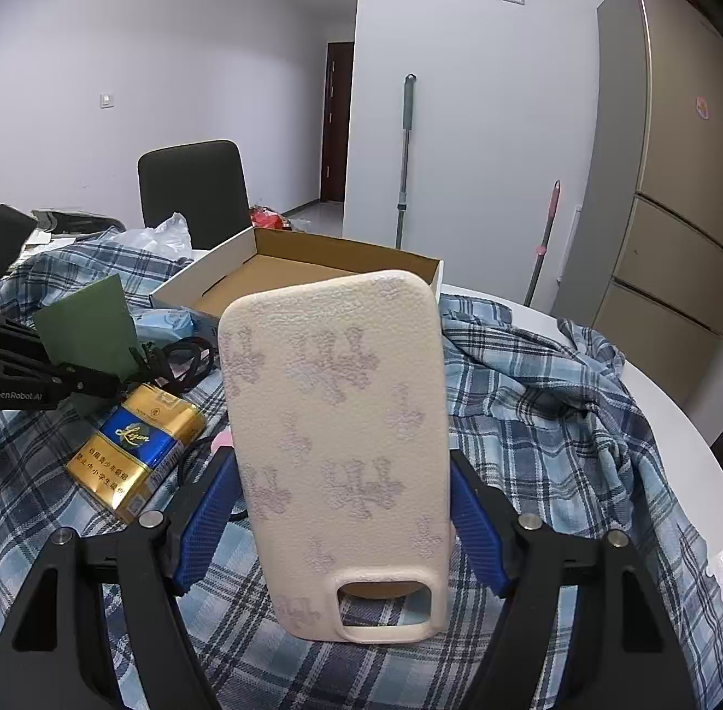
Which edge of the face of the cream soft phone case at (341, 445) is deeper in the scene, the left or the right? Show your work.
Normal (right, down, forward): [-0.10, 0.00, -0.99]
Result: The left edge
